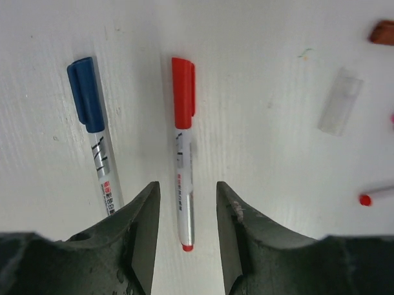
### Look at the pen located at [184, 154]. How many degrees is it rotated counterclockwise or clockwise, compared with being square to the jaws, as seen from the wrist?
Clockwise by 1 degree.

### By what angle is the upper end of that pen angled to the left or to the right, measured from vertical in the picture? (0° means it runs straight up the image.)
0 degrees.

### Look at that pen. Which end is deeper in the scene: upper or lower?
The lower end.

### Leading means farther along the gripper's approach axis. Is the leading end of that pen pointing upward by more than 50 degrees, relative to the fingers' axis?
Yes.

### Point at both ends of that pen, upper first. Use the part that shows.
[183, 57] and [185, 251]

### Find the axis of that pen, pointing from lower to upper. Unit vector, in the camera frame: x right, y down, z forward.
(0.01, -0.92, -0.40)

